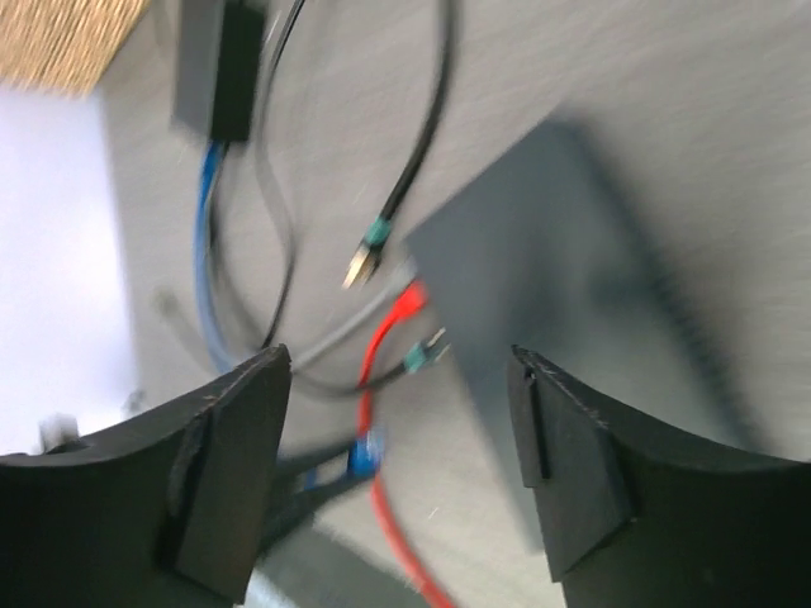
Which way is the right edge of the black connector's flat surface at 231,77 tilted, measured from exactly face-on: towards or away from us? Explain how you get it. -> Normal (right, down, forward): (0.68, 0.51, -0.53)
Result: away from us
